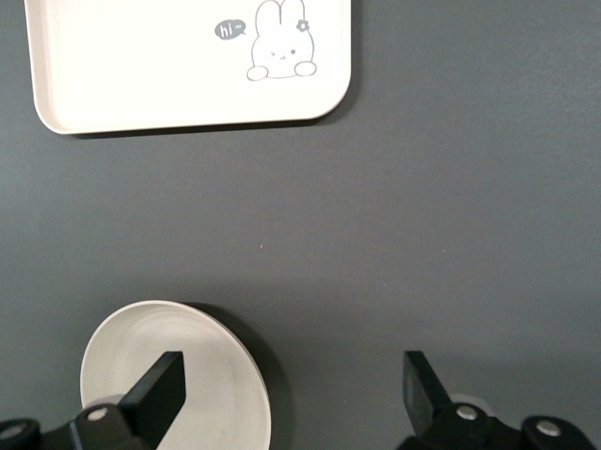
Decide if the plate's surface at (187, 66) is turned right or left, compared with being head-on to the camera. left
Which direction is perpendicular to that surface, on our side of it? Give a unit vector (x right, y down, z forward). x=-0.27, y=0.08, z=-0.96
